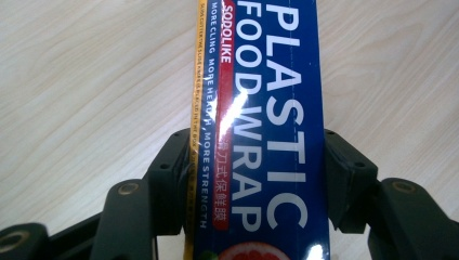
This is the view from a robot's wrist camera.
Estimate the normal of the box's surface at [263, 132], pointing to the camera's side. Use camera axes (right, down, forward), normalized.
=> (0.10, -0.24, -0.97)
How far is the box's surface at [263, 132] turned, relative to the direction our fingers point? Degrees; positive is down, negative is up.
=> -32
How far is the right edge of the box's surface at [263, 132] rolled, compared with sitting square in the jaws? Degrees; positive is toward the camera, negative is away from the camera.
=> -5
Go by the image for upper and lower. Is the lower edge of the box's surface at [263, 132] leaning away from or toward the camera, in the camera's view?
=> Toward.
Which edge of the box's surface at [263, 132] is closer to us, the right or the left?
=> Left.
